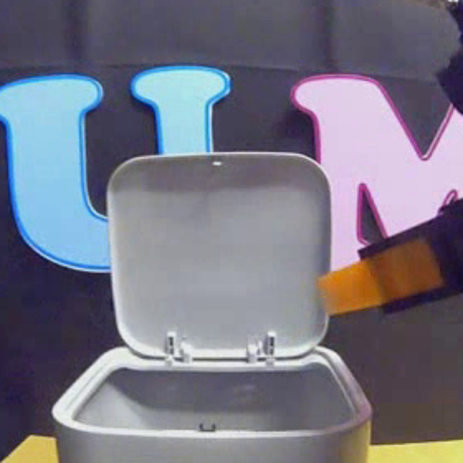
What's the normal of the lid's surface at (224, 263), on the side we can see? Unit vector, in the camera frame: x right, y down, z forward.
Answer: x=-0.01, y=0.19, z=-0.98
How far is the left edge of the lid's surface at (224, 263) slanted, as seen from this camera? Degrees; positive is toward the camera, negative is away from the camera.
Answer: -2
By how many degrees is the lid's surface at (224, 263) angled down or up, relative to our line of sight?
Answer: 15 degrees down
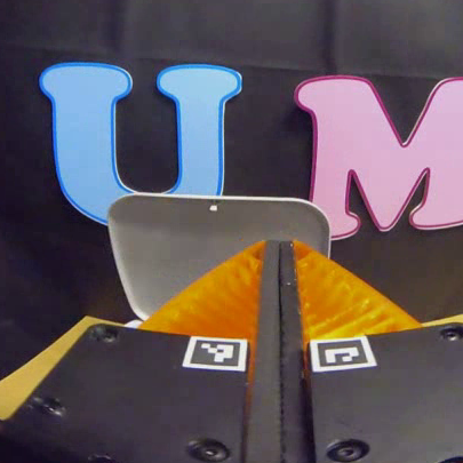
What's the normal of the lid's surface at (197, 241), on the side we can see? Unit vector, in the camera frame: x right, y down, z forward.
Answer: x=-0.08, y=0.44, z=-0.90
